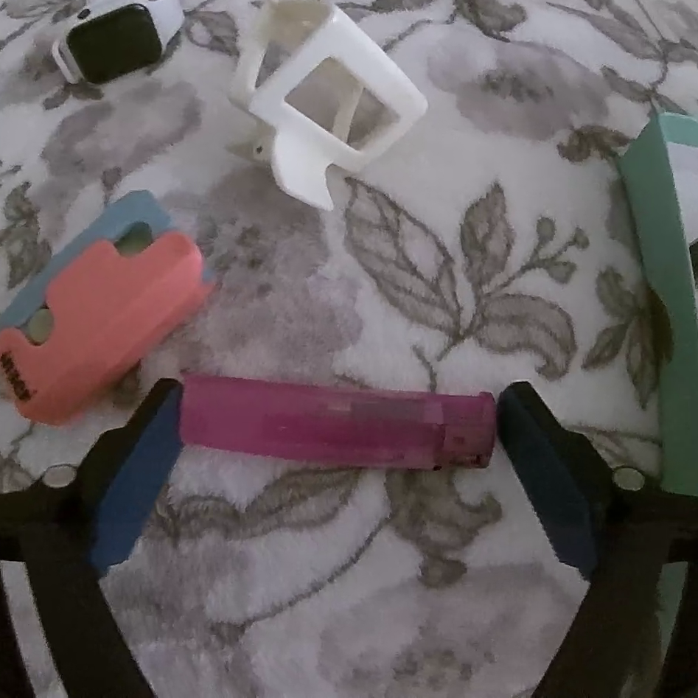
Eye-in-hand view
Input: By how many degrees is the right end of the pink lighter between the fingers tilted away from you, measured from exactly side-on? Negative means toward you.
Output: -2
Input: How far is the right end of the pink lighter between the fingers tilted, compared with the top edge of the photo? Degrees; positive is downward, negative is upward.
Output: 6
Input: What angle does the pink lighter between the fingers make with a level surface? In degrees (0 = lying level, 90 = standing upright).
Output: 1°.
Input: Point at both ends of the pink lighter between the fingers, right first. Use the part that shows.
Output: [495, 436] and [179, 403]
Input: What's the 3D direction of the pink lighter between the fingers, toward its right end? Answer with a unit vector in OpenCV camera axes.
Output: [1.00, 0.10, -0.03]
